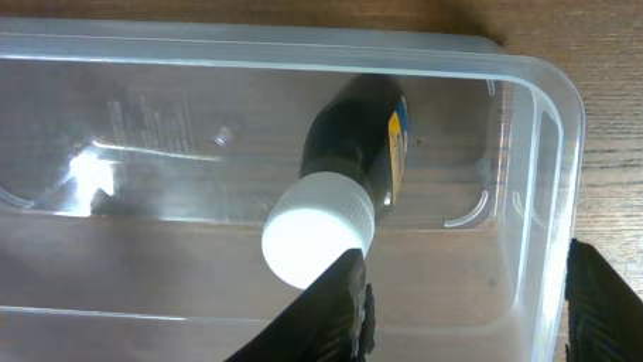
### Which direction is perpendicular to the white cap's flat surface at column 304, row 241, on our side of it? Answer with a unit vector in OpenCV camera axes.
(-0.27, 0.40, -0.88)

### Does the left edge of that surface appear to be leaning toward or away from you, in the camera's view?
Away from me.

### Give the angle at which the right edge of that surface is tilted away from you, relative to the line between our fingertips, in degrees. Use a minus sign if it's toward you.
-1

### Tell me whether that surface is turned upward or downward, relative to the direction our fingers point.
Upward.

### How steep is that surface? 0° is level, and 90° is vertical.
4°.

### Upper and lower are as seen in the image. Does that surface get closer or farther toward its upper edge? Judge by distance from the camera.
Closer.

